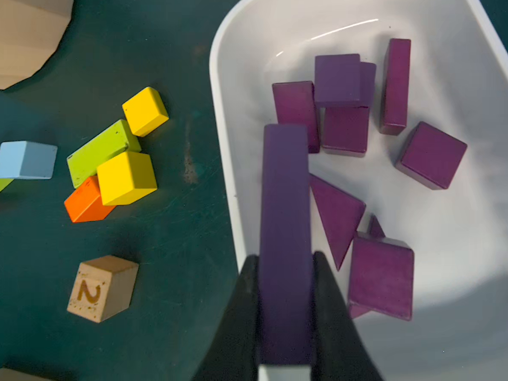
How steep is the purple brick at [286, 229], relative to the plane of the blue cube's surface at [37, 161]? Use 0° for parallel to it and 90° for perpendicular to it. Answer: 3 degrees
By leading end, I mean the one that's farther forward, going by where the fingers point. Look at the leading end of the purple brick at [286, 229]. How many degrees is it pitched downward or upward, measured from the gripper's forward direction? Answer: up by 40 degrees
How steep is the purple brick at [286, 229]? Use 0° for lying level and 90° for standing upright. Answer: 6 degrees
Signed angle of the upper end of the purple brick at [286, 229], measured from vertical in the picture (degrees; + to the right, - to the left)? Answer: 0
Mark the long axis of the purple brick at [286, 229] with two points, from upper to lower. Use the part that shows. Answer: [285, 124] and [286, 365]
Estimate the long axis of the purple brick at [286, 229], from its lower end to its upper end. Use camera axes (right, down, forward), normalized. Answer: (0.03, -0.99, 0.15)
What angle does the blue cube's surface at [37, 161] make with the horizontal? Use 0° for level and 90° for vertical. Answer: 89 degrees
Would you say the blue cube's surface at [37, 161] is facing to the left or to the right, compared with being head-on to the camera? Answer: right
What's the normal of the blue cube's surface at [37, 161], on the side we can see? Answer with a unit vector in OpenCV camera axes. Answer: (0.95, 0.02, -0.32)
